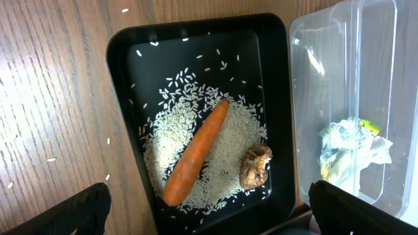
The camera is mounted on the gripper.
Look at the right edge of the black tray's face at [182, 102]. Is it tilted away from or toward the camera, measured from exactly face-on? Away from the camera.
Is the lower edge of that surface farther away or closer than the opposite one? Farther away.
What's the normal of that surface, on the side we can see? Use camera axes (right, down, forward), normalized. x=0.38, y=0.20, z=-0.90
